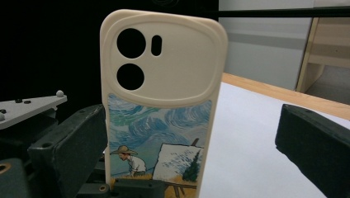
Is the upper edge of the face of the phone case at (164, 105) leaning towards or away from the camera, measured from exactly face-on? towards
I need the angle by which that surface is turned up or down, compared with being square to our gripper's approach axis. 1° down
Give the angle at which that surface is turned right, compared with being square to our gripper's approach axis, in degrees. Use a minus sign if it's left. 2
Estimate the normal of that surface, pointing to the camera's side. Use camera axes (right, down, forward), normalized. x=0.04, y=0.32, z=-0.95
